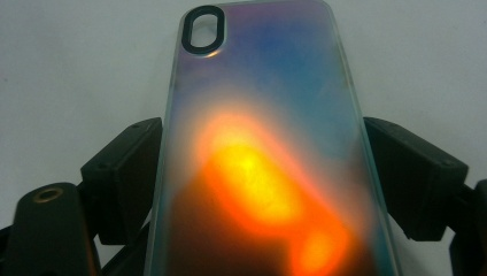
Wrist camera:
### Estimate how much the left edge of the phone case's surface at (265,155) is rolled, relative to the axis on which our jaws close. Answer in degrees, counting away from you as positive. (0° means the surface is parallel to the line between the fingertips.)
6

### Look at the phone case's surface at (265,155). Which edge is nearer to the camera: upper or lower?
The lower edge

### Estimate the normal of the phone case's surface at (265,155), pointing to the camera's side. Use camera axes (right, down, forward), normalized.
[-0.09, -0.44, -0.90]

